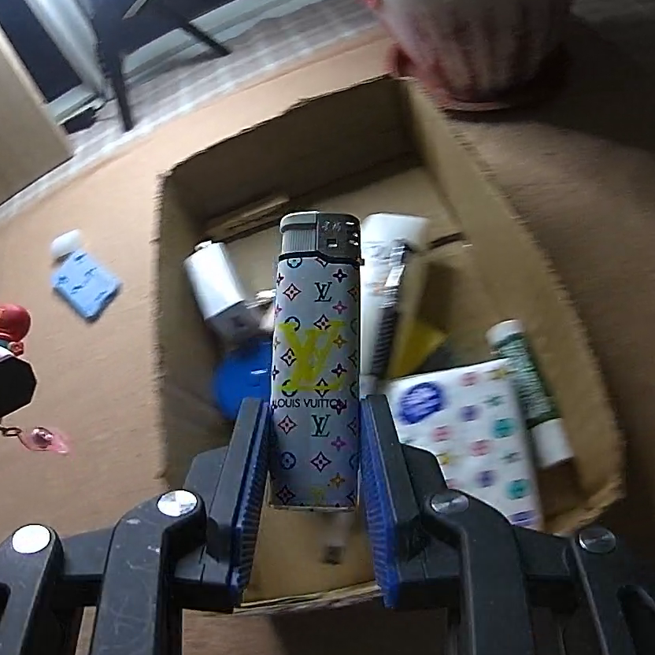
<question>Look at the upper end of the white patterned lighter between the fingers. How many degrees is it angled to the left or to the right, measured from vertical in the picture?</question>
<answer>Right by 1 deg</answer>
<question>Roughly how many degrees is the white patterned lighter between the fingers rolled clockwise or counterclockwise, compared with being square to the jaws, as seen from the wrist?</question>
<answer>CW by 1 deg</answer>
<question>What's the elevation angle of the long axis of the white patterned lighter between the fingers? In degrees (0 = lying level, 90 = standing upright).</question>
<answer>12 deg</answer>
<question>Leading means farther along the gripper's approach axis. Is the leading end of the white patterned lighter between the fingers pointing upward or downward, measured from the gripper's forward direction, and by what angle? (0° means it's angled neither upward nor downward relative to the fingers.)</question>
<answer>Up by 54 deg</answer>
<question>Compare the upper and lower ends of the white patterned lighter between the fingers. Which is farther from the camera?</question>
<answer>Upper</answer>
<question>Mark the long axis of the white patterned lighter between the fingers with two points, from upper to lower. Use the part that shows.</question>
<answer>(x=319, y=212) and (x=316, y=509)</answer>
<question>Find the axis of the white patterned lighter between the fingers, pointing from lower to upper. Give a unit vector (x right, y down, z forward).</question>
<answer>(0.00, -0.96, 0.28)</answer>
